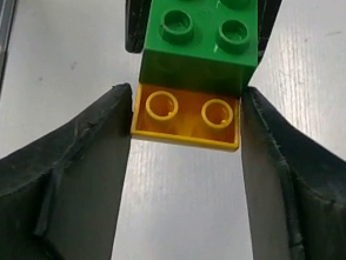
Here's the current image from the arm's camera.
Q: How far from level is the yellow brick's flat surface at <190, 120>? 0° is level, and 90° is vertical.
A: 14°
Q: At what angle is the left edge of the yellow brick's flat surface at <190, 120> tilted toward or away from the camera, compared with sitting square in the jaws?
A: toward by 7°
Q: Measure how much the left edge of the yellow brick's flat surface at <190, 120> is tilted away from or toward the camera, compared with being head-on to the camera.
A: toward by 5°
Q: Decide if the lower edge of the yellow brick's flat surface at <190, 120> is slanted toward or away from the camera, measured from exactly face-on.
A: toward
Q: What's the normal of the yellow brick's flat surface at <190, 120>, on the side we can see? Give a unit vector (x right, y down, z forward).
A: (0.05, -0.30, -0.95)
